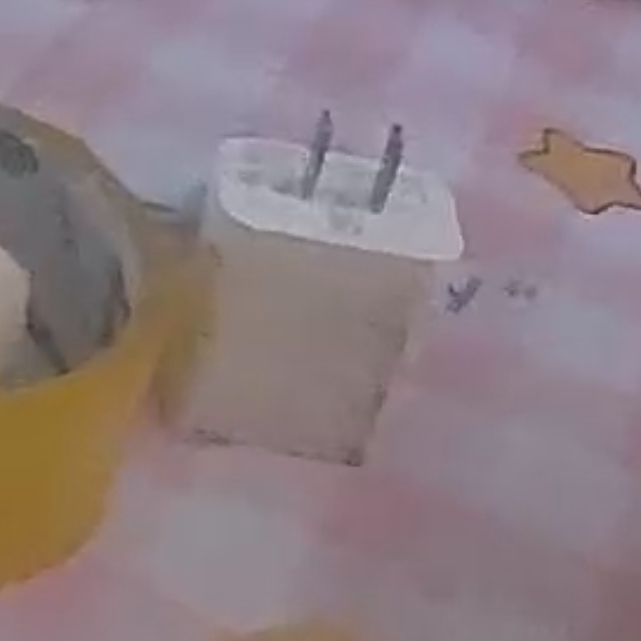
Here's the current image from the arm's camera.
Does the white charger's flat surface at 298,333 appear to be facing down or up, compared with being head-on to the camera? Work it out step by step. Normal (right, down, forward): x=0.04, y=0.63, z=-0.78
Result: Down.
